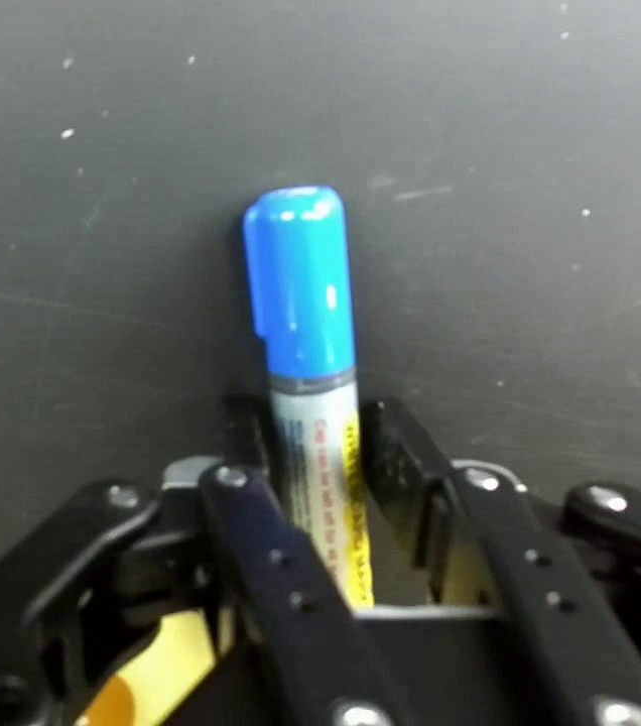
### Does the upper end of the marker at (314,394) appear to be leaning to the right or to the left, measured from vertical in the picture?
Left

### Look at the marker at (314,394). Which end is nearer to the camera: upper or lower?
Upper

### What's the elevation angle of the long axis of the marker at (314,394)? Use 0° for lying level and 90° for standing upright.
0°

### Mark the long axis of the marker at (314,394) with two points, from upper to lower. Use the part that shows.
(284,188) and (344,608)

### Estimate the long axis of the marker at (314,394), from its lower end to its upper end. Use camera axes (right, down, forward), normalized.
[-0.13, -0.93, -0.36]

